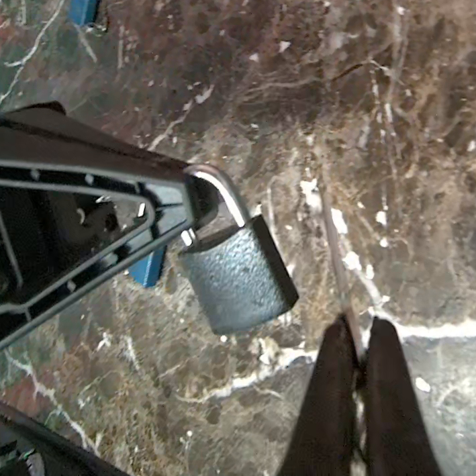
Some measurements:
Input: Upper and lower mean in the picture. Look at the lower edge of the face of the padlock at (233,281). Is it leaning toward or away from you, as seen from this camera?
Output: away from me
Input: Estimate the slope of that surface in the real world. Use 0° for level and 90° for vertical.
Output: 26 degrees
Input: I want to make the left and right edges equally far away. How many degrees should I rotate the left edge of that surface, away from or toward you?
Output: turn it 32 degrees toward me
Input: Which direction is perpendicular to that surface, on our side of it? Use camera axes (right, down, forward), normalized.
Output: x=-0.49, y=0.35, z=-0.80
